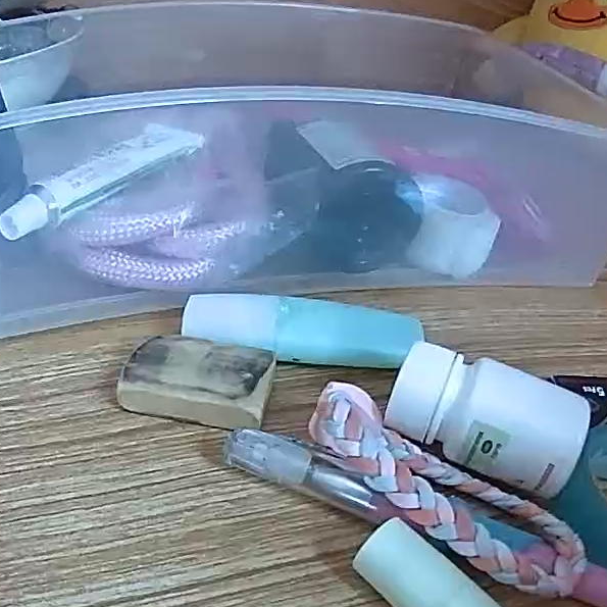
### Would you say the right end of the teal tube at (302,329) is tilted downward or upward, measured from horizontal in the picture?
Down.

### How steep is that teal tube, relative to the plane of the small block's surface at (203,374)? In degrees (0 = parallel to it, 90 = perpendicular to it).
4 deg.

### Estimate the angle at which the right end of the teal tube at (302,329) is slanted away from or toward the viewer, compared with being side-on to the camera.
4 deg away.

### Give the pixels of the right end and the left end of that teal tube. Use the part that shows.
(421,351) and (182,312)

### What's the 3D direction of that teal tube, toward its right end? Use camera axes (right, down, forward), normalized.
(0.98, 0.17, 0.06)

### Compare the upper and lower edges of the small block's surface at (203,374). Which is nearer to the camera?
Lower.

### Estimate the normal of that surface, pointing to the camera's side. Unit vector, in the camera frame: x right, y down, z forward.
(0.10, -0.78, -0.61)

